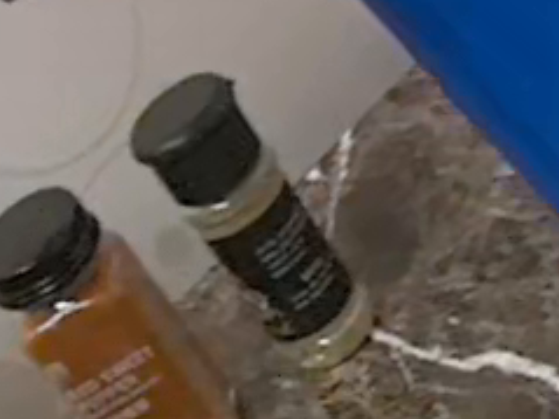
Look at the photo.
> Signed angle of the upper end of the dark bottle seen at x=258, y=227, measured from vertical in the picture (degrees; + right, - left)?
-36
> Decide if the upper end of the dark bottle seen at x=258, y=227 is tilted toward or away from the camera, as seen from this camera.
Toward.
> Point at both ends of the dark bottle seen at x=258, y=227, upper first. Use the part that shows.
x=161, y=93 and x=351, y=356
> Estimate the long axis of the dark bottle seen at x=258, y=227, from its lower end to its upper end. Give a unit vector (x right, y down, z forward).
x=-0.54, y=-0.72, z=-0.44
